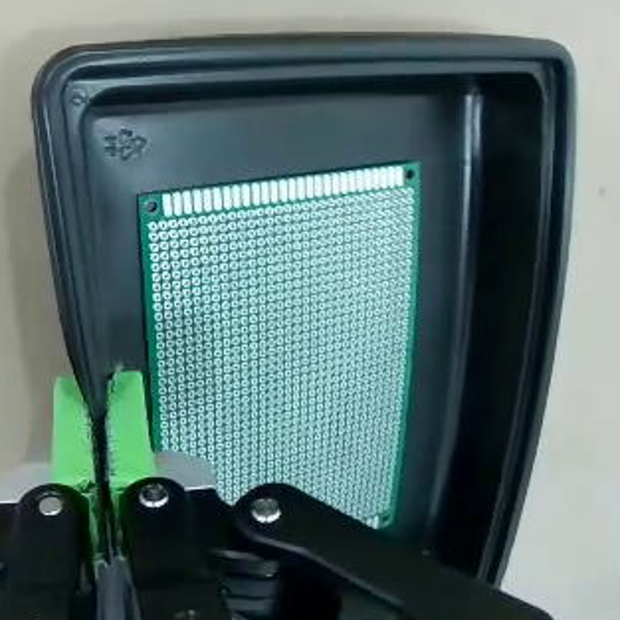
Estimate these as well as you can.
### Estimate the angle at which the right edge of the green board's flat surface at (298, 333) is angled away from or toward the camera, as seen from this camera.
away by 26 degrees

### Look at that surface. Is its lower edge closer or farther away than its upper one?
farther away

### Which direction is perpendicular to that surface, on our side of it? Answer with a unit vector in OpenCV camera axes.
[0.43, 0.33, -0.84]

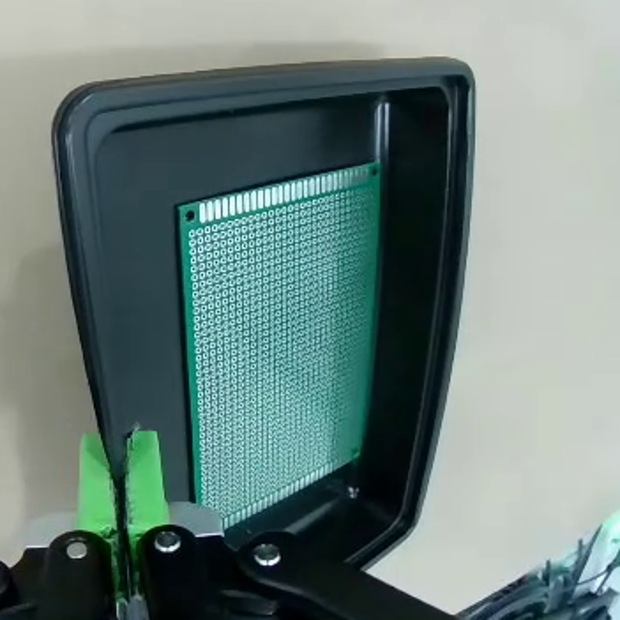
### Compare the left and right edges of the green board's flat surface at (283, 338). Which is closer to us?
left

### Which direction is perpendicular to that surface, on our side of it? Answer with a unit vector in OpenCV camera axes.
[0.67, 0.34, -0.66]

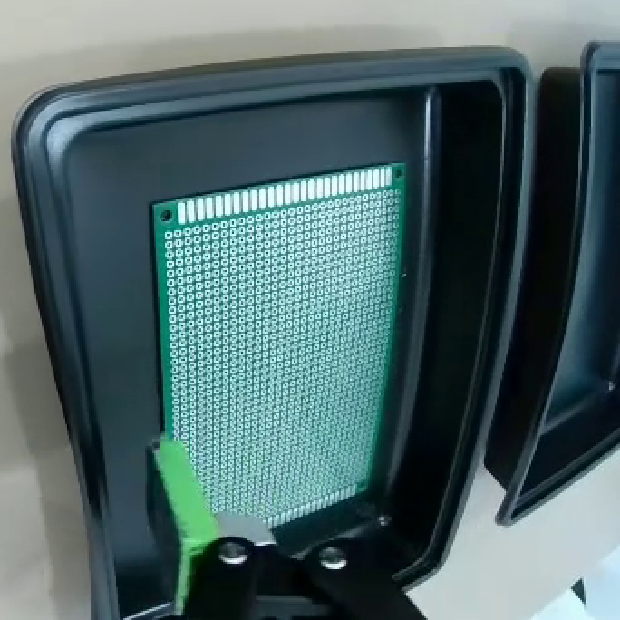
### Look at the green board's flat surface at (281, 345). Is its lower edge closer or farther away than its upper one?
farther away

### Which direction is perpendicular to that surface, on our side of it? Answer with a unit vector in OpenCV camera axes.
[0.57, 0.39, -0.73]

